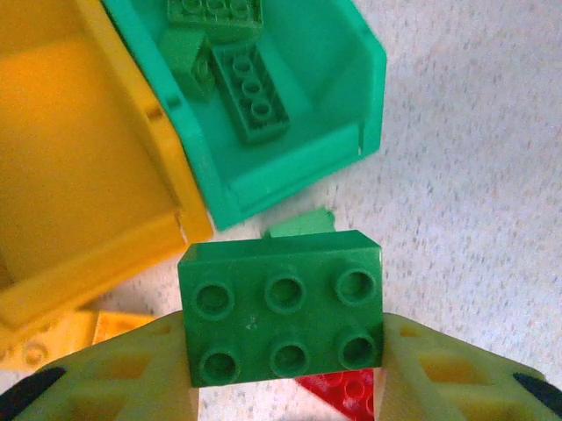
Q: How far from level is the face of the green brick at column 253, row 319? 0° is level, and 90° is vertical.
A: 19°
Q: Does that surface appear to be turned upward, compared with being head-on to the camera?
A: No
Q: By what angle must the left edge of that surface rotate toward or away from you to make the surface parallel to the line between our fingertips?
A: Turn it 5° away from me
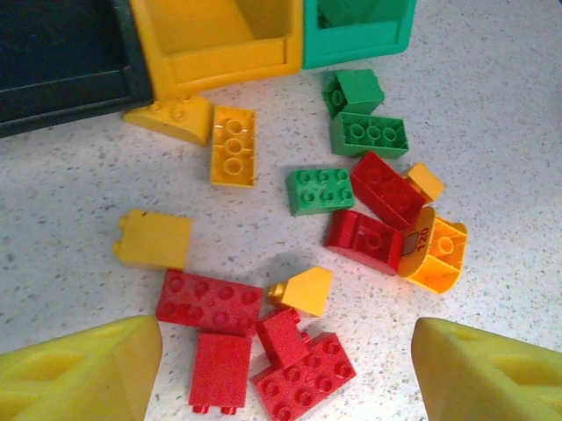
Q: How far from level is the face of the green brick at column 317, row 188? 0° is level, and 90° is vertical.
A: 1°
